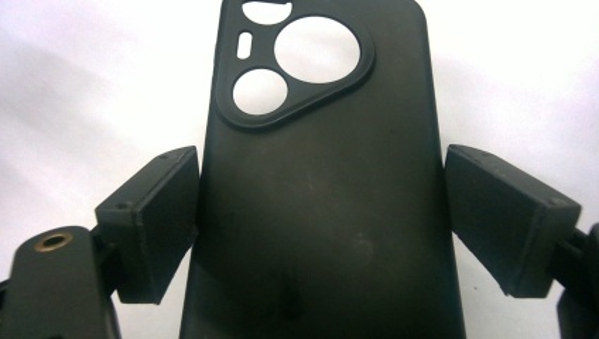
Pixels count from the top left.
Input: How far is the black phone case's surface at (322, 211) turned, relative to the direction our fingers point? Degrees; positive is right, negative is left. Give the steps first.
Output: Normal (right, down, forward): x=-0.02, y=-0.25, z=-0.97
Fingers: x=-0.01, y=-0.29, z=0.96
Result: -2
